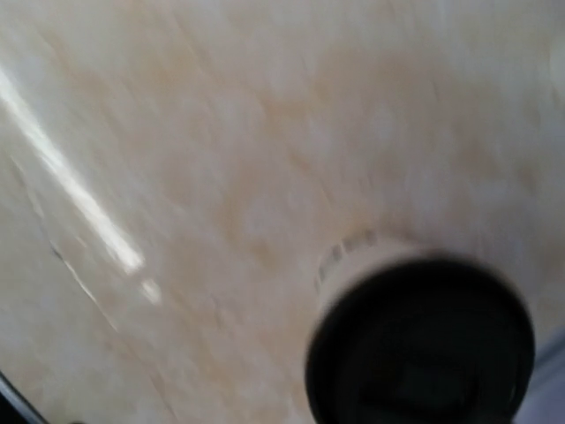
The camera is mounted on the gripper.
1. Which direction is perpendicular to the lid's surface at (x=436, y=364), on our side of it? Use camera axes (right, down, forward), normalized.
(-0.02, 0.09, -1.00)
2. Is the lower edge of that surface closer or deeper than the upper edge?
Deeper.
